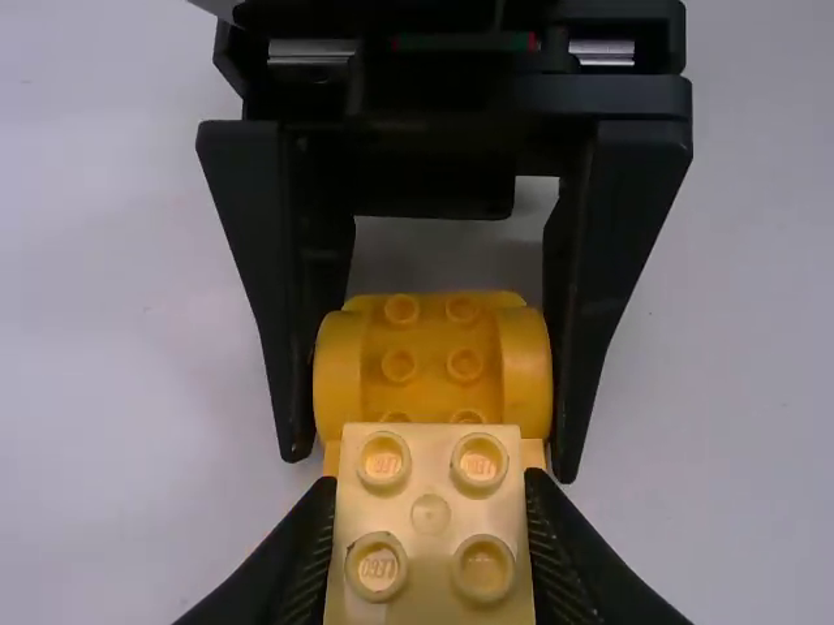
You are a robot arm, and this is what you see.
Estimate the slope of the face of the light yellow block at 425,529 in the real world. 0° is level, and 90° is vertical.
5 degrees
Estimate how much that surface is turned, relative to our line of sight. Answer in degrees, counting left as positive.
1
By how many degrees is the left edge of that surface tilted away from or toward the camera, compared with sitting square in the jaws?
1 degree away from the camera
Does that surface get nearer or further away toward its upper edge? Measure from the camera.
Further away
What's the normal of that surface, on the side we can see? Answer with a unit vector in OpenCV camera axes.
x=-0.04, y=-0.59, z=-0.80
